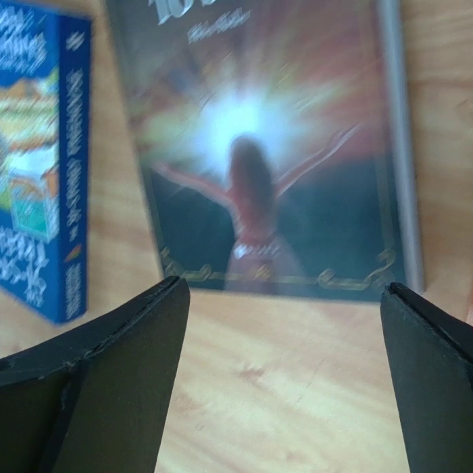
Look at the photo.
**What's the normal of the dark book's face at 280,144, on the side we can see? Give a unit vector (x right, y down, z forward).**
(-0.62, 0.25, -0.75)

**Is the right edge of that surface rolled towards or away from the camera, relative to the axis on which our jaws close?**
Towards the camera

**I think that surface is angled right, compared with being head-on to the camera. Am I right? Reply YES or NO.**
NO

